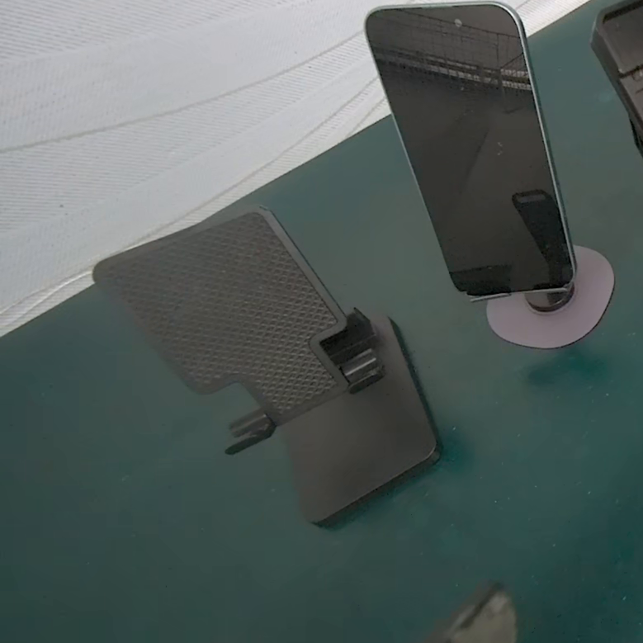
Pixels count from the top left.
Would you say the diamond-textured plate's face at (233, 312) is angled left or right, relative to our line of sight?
Left
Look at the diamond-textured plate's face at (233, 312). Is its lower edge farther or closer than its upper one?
Farther
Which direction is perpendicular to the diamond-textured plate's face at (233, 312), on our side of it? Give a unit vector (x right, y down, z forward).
x=-0.11, y=0.26, z=-0.96
